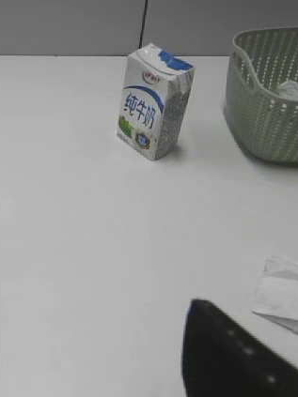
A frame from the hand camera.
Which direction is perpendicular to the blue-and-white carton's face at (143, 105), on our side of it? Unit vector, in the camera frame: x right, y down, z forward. x=-0.72, y=0.35, z=-0.59
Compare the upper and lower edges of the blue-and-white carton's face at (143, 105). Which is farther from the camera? Lower
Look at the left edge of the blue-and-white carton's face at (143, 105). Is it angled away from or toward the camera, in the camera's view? Away
